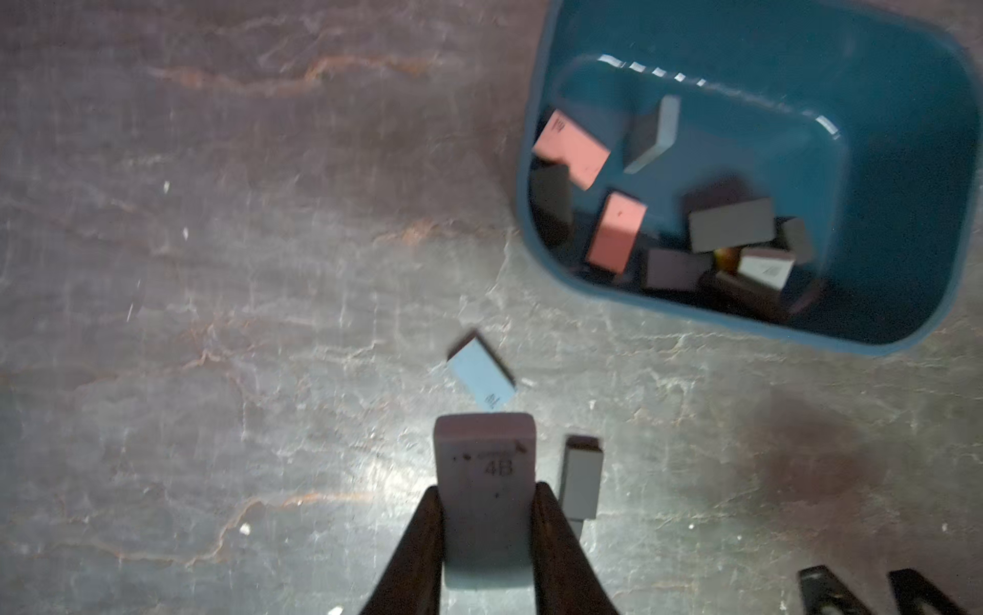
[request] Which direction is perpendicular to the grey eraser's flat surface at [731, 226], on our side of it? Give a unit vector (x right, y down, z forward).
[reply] x=-0.28, y=0.19, z=-0.94
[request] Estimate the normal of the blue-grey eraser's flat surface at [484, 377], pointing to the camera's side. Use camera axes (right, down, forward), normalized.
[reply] x=0.07, y=0.04, z=-1.00
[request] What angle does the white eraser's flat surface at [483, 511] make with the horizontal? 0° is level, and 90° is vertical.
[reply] 11 deg
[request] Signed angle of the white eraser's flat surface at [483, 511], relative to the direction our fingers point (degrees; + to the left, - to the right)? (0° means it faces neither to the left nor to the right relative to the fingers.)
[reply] -1
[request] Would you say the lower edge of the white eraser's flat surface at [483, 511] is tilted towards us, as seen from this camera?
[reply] no
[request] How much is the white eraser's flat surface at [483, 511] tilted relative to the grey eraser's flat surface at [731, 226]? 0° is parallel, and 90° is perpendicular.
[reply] 18 deg
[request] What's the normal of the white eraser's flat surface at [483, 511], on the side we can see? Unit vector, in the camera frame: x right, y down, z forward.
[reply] x=0.02, y=0.22, z=-0.98
